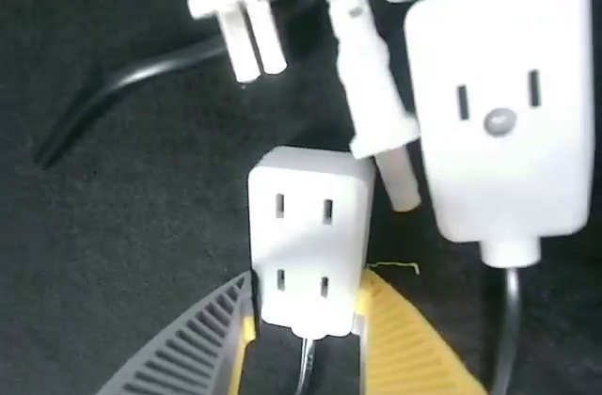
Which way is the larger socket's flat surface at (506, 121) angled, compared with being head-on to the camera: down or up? Down
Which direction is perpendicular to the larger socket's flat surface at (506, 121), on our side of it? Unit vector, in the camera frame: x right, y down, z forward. x=-0.32, y=0.31, z=-0.90
